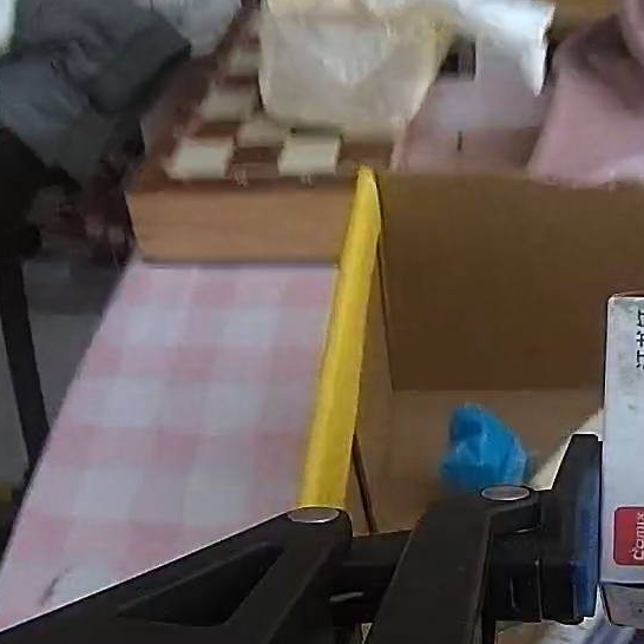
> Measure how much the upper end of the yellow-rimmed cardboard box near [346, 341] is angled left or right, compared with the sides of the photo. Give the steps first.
Ends: upper [374, 171]; lower [326, 512]
Result: 8° right
